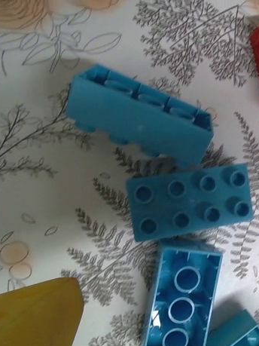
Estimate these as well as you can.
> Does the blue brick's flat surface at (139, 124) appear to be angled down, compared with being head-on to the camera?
yep
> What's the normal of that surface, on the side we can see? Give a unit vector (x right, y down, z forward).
x=-0.19, y=0.41, z=-0.89
